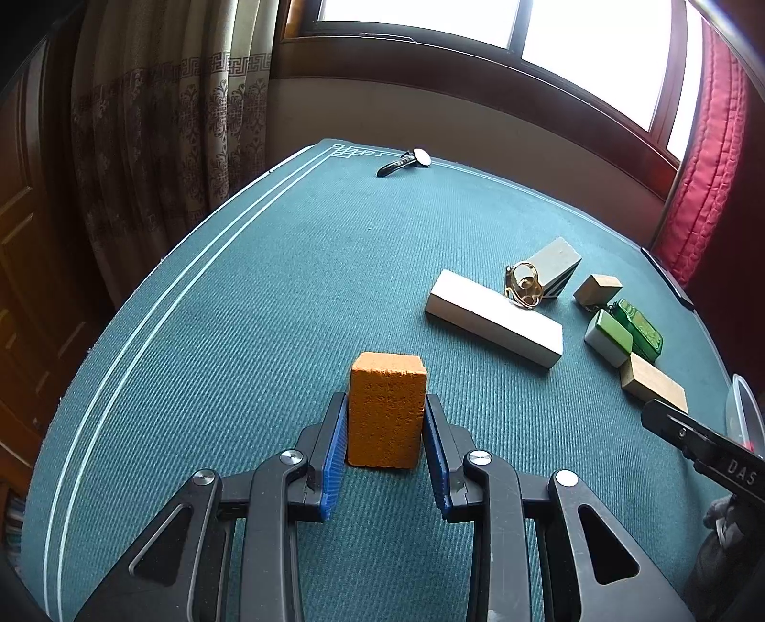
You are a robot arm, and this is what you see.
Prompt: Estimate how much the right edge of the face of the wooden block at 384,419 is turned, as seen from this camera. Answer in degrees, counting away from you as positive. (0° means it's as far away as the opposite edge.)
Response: 1

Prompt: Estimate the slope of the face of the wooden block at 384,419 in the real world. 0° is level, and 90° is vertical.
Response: 47 degrees

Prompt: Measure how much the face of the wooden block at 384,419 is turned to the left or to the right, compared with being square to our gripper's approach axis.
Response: 0 degrees

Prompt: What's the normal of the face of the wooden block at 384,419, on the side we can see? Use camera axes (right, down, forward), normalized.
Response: (0.00, 0.03, -1.00)

